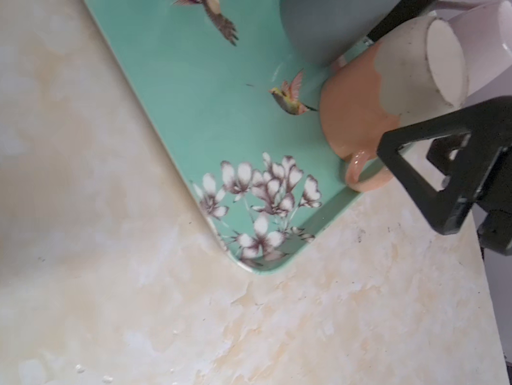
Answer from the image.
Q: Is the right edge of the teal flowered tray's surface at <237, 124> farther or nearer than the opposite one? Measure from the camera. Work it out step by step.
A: Normal (right, down, forward): [0.59, -0.27, -0.76]
Result: Farther
